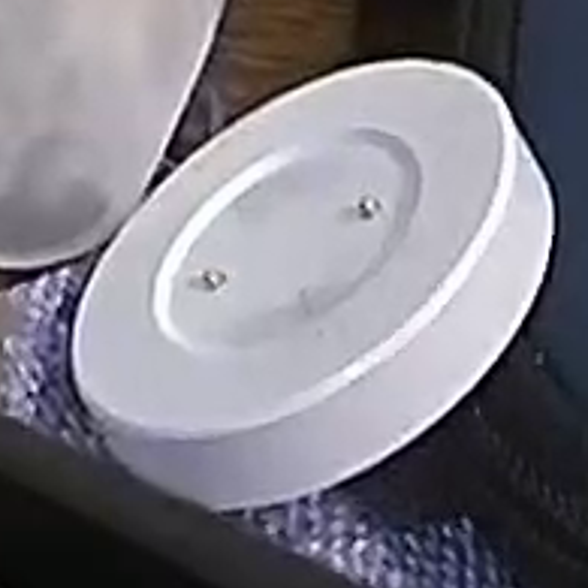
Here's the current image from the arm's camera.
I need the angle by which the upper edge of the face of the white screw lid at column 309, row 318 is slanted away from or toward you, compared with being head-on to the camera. Away from me by 46°.
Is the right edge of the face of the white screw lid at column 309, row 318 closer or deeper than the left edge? Closer.
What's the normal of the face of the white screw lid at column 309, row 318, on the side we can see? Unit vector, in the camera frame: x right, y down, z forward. (-0.30, -0.69, -0.66)
